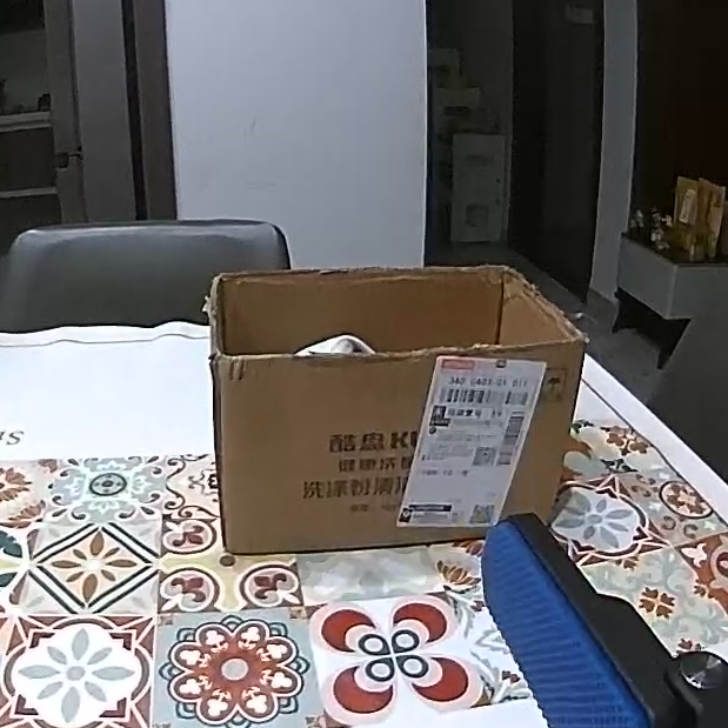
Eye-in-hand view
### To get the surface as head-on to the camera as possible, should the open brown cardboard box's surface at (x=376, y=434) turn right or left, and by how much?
Turn it 13° left.

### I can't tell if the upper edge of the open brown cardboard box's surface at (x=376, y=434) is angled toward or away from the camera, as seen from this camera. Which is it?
Toward.

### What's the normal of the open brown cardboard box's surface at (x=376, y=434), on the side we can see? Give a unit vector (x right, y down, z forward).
[0.17, 0.45, -0.88]

